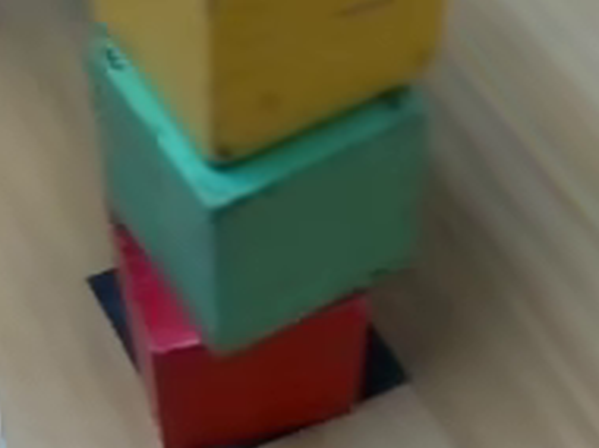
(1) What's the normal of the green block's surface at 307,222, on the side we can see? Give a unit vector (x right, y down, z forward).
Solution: (0.51, 0.64, -0.58)
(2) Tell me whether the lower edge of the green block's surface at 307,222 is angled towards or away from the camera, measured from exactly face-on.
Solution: Away.
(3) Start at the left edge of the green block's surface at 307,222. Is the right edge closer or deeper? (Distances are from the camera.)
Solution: Deeper.
